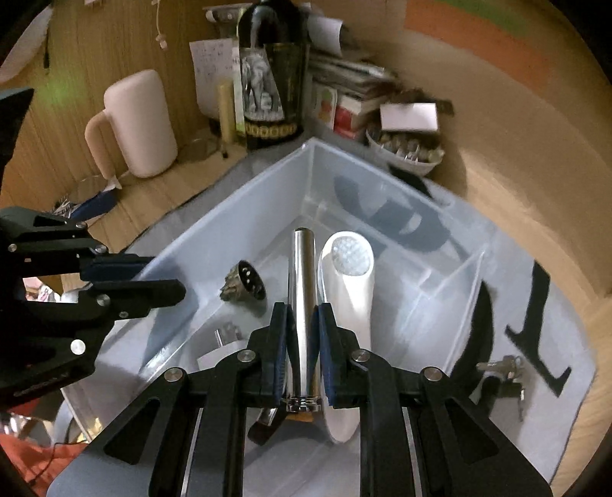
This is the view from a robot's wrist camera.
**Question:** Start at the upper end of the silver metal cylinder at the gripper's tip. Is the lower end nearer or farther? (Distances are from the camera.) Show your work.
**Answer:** Ends: lower <302, 412>; upper <303, 228>
Axis, upper to lower (right, down, forward): x=0.00, y=0.81, z=-0.59
Result: nearer

